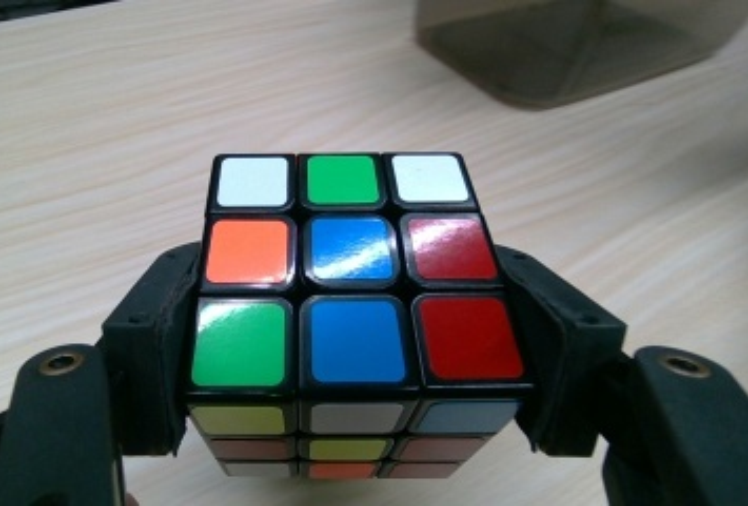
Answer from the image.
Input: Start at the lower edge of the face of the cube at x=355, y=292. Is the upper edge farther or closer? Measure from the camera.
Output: Farther
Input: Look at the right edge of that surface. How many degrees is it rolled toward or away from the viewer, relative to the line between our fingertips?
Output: 0°
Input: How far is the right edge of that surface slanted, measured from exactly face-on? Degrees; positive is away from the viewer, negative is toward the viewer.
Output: 6
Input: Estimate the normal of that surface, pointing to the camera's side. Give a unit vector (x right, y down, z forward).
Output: x=0.12, y=-0.57, z=-0.81
